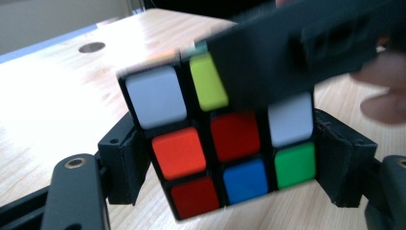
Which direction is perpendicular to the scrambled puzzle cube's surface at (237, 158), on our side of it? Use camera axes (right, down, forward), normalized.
x=0.08, y=0.26, z=-0.96
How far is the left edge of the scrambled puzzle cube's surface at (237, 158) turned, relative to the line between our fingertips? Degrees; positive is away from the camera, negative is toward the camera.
-4
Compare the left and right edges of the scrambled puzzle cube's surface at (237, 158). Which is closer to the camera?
Left.
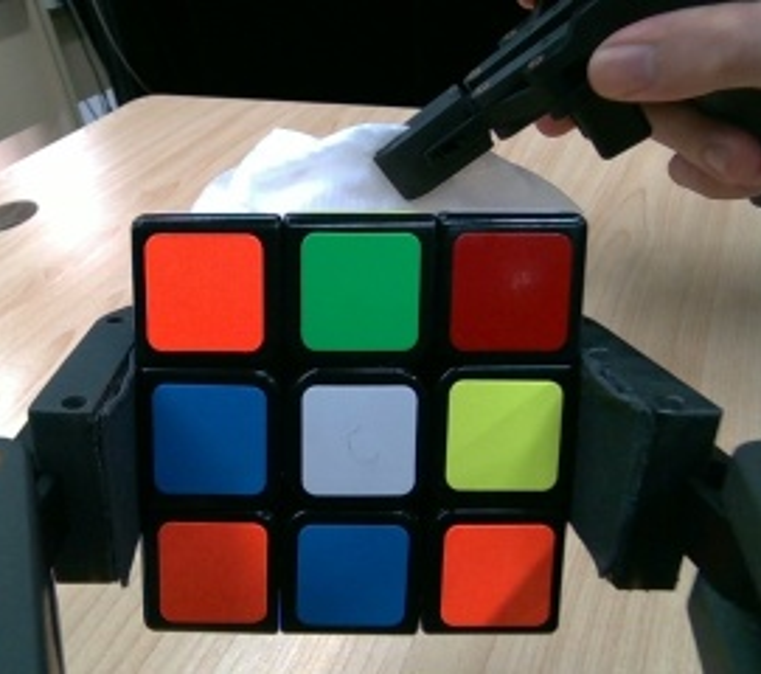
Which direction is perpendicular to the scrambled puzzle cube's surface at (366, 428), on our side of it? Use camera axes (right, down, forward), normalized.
x=0.14, y=0.11, z=-0.98
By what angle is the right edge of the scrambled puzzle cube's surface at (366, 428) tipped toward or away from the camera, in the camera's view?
7° away.
